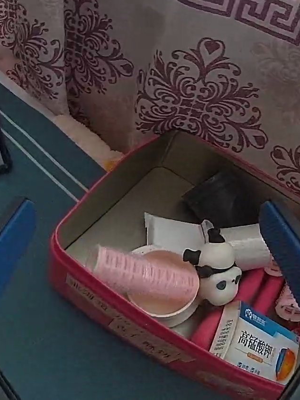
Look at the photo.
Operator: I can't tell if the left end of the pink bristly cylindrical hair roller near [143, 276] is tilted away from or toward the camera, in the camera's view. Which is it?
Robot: Toward
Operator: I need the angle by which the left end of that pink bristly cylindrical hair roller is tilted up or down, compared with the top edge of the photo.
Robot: 14° up
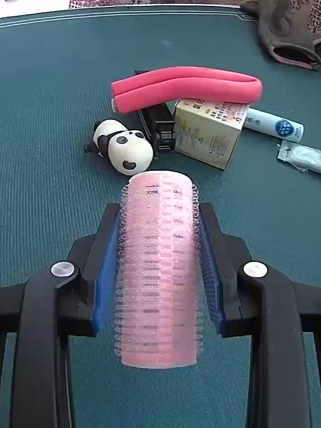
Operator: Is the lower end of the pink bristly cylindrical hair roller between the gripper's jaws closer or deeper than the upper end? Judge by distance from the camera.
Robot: Closer
